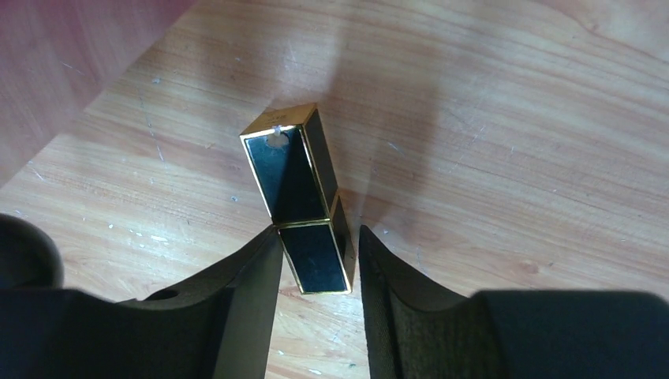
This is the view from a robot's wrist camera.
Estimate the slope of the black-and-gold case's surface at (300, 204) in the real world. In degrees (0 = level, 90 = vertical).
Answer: 1 degree
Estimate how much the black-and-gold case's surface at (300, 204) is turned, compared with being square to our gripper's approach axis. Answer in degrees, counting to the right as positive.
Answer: -9
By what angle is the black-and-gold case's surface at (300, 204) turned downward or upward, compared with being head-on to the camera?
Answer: 33 degrees downward
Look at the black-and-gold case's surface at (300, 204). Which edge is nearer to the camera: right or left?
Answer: The right edge
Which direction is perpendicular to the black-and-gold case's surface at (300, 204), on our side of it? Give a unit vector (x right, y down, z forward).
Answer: (-0.14, 0.50, -0.86)
